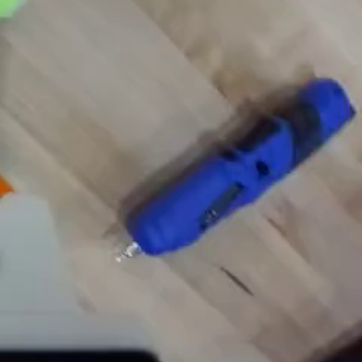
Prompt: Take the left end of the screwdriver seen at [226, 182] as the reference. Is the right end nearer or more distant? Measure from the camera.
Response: more distant

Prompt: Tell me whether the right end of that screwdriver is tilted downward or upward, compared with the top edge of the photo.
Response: up

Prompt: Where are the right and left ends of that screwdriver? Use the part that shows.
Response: [350, 93] and [120, 259]

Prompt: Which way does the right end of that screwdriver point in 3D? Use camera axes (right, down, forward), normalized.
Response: [0.76, -0.63, 0.17]

